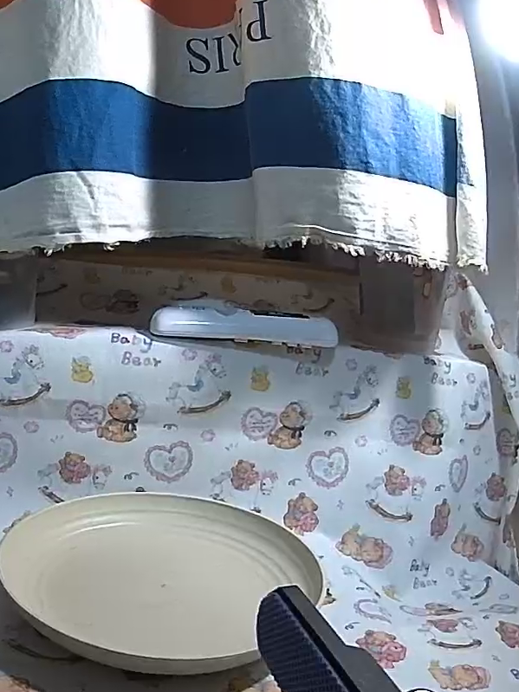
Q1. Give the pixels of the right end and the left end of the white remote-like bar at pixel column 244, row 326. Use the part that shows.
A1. column 339, row 335 and column 147, row 320

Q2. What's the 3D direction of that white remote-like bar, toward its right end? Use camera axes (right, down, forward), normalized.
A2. [0.99, 0.07, 0.14]

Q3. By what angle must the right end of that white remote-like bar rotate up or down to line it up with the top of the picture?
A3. Turn it 5 degrees up.

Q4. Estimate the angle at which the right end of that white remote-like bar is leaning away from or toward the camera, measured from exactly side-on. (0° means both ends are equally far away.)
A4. 7 degrees away from the camera.

